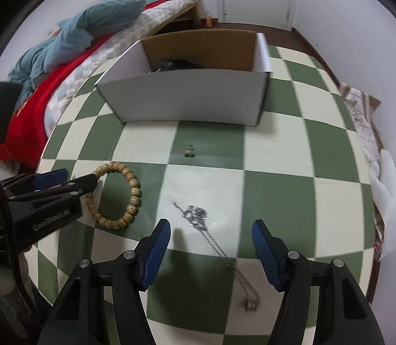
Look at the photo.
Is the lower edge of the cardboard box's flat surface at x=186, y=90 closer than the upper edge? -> No.
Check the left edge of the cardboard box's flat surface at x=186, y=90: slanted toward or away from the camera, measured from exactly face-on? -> Away.
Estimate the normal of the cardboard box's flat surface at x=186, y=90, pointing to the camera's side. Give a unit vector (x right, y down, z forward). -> [-0.17, 0.92, -0.36]
